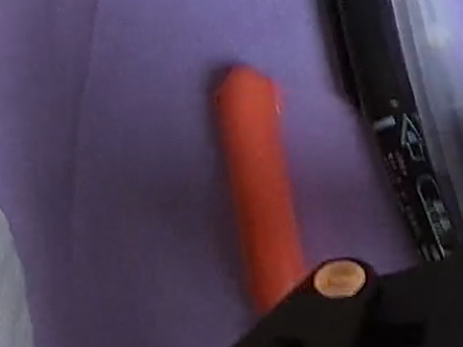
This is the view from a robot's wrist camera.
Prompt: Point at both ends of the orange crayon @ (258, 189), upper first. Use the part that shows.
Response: (240, 65) and (286, 311)

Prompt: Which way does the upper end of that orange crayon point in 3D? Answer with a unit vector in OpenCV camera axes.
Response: (-0.12, -0.99, 0.09)

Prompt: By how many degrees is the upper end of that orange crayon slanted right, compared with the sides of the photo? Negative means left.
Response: -11

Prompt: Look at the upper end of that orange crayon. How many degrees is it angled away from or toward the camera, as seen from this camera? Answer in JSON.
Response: {"direction": "away", "degrees": 4}

